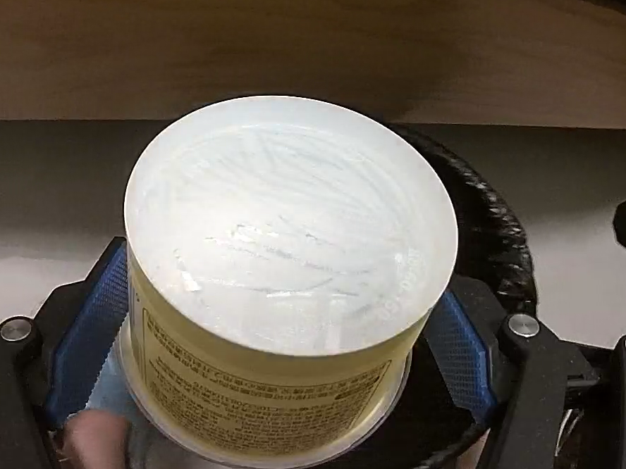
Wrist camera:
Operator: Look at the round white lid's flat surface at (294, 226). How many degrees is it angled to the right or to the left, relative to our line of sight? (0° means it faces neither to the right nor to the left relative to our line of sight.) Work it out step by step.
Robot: Normal (right, down, forward): (0.22, -0.47, -0.86)
Result: To the right by 12 degrees
